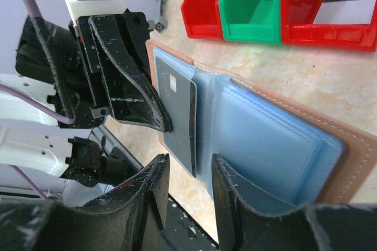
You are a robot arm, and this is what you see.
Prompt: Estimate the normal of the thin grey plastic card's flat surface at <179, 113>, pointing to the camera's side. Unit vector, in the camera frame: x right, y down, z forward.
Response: x=-0.83, y=0.33, z=-0.45

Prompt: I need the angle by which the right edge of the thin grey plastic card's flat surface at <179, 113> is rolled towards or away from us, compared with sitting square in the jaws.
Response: Towards by 55 deg.

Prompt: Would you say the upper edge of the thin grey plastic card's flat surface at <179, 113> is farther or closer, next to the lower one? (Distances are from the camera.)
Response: Closer.

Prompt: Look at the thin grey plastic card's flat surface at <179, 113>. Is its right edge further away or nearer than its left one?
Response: Nearer.

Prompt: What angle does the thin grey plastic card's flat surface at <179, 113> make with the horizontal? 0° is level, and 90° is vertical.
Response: 41 deg.

